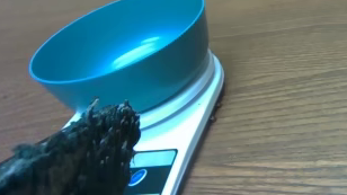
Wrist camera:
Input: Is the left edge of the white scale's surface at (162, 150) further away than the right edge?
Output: Yes.
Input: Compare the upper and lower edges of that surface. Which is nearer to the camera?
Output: Lower.
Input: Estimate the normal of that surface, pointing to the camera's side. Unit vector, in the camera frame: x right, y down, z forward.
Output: (-0.37, -0.69, -0.62)
